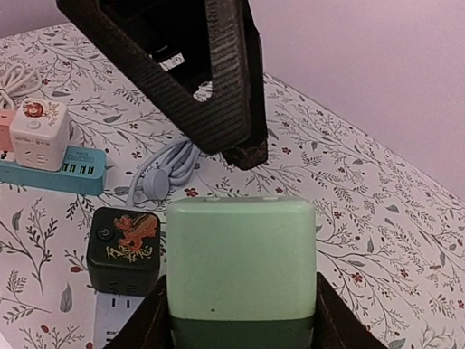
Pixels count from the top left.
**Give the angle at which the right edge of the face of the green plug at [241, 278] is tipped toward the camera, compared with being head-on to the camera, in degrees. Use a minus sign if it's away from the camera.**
1

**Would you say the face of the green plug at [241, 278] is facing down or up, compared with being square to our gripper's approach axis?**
up

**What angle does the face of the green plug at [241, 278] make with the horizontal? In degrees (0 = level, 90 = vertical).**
49°

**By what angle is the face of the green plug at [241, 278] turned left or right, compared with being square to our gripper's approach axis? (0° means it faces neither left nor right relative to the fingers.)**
left by 2°

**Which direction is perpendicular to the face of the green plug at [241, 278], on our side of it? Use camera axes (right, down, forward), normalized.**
x=-0.05, y=0.00, z=-1.00

